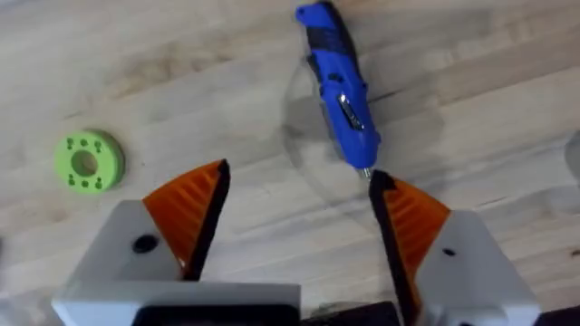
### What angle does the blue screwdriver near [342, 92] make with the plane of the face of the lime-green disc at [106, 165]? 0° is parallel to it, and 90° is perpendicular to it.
3 degrees

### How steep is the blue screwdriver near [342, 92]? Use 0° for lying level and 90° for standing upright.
3 degrees

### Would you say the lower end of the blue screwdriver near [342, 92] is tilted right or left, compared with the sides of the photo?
Right

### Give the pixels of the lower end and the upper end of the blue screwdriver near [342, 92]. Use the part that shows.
[366, 177] and [316, 0]

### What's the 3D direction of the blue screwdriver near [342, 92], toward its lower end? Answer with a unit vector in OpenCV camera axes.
[0.29, 0.95, 0.12]

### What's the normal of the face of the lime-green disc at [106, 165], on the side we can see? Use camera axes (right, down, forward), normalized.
[-0.10, 0.21, -0.97]

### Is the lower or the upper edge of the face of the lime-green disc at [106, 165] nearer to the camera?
Upper

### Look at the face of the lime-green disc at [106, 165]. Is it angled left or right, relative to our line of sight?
Left

